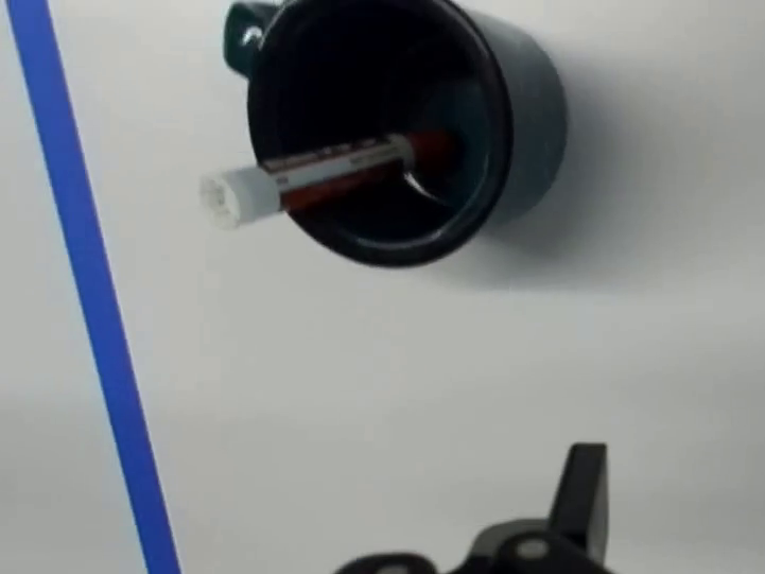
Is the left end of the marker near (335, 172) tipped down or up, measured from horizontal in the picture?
down
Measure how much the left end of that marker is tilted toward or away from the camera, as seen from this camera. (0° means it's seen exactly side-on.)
toward by 48 deg
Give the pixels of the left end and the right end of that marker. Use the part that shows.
(203, 207) and (456, 139)
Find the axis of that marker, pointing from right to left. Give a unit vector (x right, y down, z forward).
(-0.61, 0.32, -0.72)
